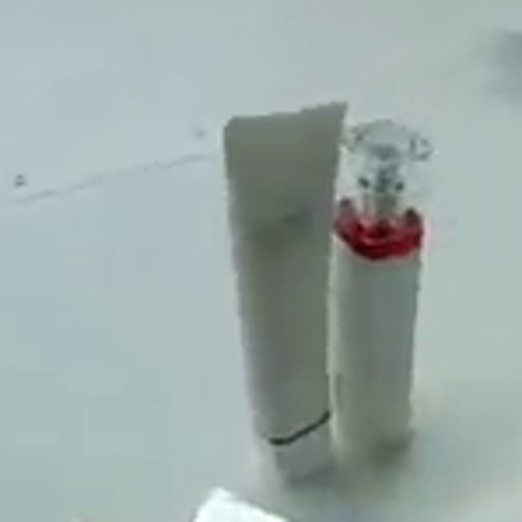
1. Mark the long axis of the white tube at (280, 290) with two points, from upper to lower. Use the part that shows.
(283, 102) and (300, 478)
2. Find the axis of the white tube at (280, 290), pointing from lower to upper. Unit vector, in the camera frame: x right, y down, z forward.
[-0.02, -0.86, -0.51]
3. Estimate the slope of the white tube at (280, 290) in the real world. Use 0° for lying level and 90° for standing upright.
87 degrees
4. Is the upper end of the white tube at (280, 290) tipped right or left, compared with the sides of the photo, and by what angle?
left by 3 degrees
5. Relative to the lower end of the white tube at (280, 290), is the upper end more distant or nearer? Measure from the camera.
nearer
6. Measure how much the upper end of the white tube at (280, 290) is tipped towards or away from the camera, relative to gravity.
away by 2 degrees
